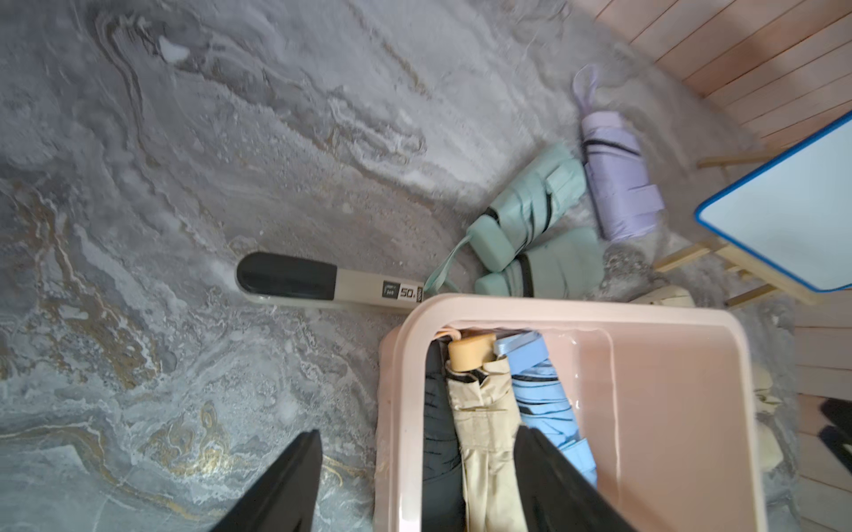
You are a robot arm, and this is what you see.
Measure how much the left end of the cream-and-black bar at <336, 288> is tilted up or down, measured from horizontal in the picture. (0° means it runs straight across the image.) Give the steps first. Ends: left <235, 276>; right <422, 299>
Result: 7° up.
